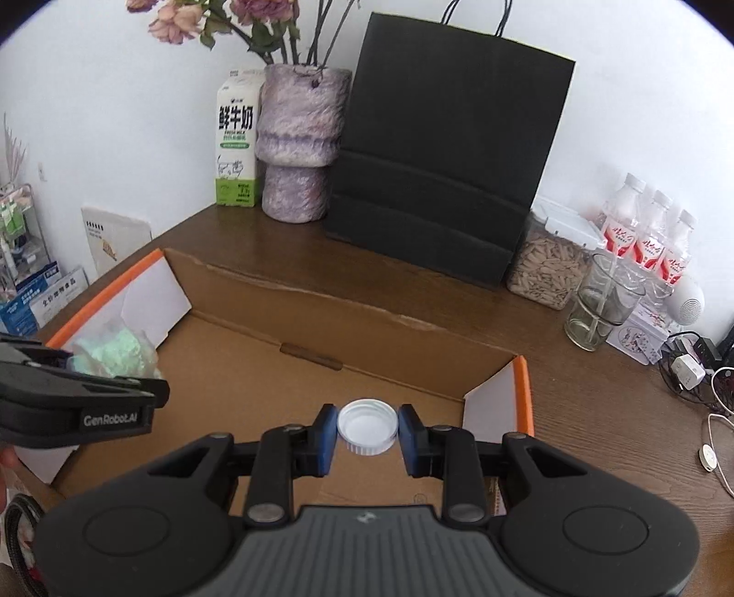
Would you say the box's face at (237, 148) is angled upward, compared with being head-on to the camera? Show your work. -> Normal (right, down, forward): (-0.07, 0.57, -0.82)
Result: no
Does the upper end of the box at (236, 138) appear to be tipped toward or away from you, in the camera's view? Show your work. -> Ends: upper (240, 70); lower (236, 207)
Axis, lower to upper (right, down, forward): (0.14, -0.81, -0.57)
Result: toward
